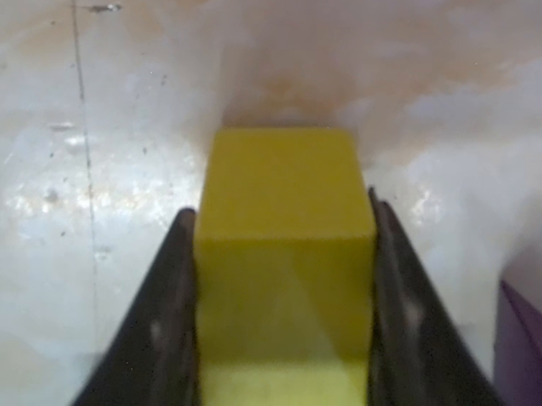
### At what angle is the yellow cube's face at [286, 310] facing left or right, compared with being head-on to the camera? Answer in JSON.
{"direction": "right", "degrees": 3}

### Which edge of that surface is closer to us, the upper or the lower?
The upper edge

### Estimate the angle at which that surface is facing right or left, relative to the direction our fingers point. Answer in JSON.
{"direction": "right", "degrees": 2}

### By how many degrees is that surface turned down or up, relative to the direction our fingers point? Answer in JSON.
{"direction": "up", "degrees": 20}

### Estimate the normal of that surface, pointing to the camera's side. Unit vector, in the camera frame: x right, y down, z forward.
(0.02, 0.52, -0.85)

